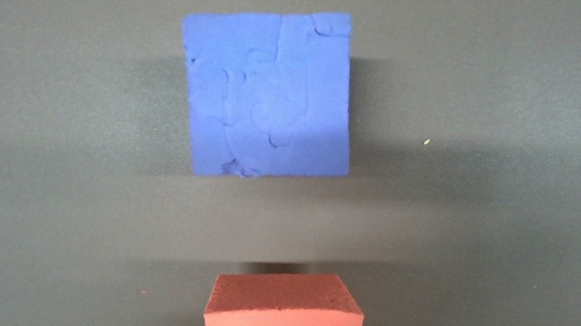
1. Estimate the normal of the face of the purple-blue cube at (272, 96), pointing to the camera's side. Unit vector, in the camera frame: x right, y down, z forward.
x=-0.03, y=0.06, z=-1.00
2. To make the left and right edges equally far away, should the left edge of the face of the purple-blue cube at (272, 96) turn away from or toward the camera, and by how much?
Turn it toward the camera by 4 deg.
